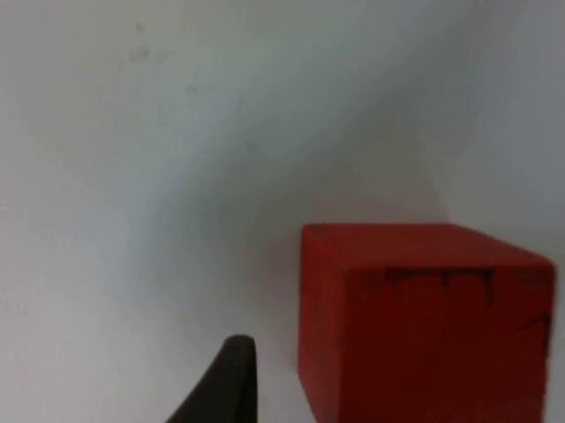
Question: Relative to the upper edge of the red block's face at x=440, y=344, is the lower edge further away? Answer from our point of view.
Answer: Yes

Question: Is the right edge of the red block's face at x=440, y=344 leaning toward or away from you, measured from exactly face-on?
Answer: Away

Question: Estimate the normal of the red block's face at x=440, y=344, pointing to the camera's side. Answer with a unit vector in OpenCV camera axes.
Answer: (0.16, 0.11, -0.98)

